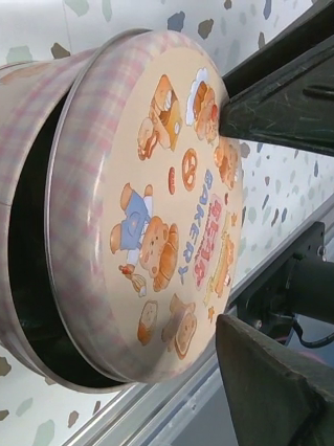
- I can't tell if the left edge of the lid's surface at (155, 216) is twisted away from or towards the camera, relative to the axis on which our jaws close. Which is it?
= Towards.
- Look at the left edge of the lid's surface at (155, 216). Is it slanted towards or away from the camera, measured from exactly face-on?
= Towards.
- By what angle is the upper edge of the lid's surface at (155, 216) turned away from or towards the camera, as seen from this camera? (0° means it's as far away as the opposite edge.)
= Towards by 7 degrees.
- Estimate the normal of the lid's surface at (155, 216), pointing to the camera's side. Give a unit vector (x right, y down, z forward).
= (0.87, 0.07, -0.49)
